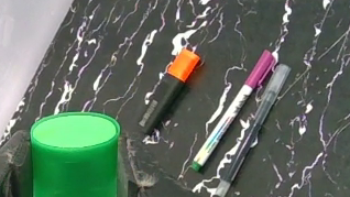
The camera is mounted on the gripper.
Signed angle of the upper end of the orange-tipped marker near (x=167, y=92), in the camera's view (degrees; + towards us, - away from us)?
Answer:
1
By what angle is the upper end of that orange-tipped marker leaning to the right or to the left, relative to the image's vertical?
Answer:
Right by 31 deg.
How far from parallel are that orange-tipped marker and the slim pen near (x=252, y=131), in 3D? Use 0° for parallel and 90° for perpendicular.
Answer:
11 deg.
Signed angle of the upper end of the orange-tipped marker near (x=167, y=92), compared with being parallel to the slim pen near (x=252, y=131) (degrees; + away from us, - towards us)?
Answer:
-11
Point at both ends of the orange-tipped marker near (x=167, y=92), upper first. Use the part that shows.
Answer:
(x=191, y=51) and (x=142, y=132)
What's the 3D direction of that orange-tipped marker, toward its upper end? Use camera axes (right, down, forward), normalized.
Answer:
(0.52, -0.86, -0.02)
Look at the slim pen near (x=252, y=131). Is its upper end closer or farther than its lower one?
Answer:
Farther.
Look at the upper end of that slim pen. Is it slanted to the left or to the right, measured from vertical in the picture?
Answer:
Right.
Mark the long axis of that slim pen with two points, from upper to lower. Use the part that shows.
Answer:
(x=285, y=65) and (x=220, y=196)
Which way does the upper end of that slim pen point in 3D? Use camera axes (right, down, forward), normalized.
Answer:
(0.45, -0.87, 0.17)
